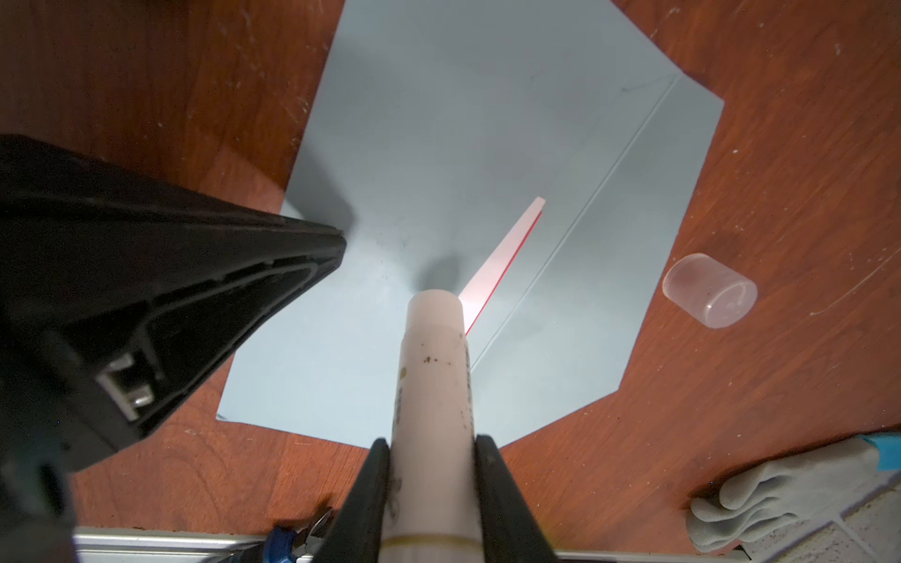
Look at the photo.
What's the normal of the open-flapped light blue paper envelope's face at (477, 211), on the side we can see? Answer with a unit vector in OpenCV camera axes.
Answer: [0.19, 0.52, -0.84]
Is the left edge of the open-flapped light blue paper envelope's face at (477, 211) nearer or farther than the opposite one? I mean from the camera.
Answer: Nearer
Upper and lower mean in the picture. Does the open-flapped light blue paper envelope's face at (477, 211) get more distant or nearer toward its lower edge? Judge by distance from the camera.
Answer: More distant
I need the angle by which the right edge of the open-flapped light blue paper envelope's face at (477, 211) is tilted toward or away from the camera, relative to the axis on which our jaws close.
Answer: Away by 7 deg
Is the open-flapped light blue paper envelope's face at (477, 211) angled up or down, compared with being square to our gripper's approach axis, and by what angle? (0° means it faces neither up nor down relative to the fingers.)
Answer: Down by 4 deg
